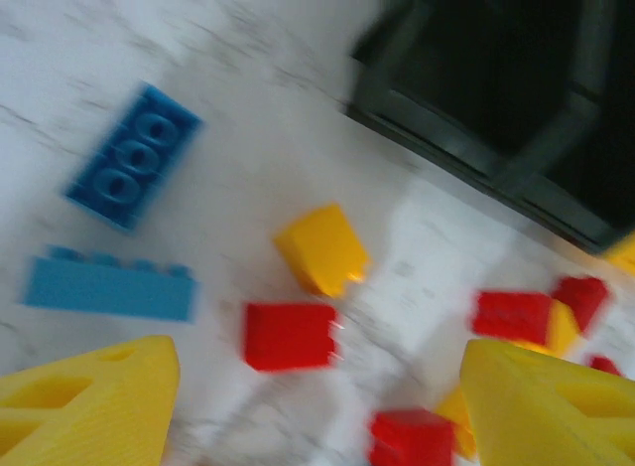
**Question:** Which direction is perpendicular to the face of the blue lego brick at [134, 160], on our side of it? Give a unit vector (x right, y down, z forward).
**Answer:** [0.43, -0.08, -0.90]

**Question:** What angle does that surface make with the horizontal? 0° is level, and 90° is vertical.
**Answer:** 2 degrees.

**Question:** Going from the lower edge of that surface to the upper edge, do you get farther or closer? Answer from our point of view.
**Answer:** Farther.

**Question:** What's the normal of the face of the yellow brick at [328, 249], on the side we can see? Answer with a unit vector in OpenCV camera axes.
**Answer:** [0.37, -0.09, -0.92]

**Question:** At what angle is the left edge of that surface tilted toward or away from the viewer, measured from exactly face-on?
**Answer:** 23 degrees toward.

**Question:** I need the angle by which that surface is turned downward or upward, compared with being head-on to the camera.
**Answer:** 3 degrees up.

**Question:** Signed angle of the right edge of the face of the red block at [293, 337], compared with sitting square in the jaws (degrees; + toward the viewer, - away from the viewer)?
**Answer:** -25

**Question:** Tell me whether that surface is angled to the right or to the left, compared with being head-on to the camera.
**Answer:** Right.

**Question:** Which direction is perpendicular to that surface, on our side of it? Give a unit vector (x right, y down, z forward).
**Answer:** [0.41, -0.12, -0.90]

